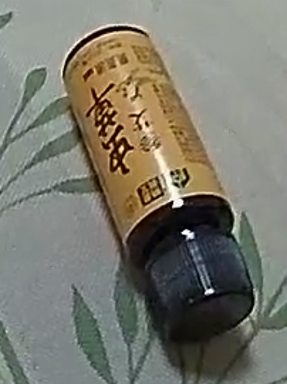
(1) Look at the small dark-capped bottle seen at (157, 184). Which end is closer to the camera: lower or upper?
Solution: Lower
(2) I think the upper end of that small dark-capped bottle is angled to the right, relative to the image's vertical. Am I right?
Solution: No
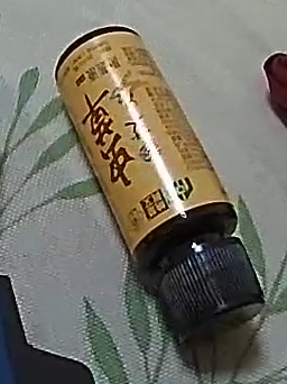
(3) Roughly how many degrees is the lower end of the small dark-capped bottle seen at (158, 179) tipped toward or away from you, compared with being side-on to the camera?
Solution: Toward by 25°
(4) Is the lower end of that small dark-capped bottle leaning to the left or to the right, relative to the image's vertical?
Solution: Right
